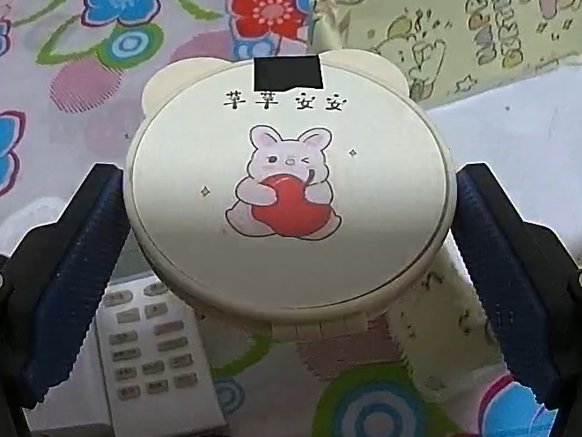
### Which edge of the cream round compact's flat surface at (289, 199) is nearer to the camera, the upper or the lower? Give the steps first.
Normal (right, down, forward): x=0.02, y=-0.54, z=-0.84
Result: The lower edge

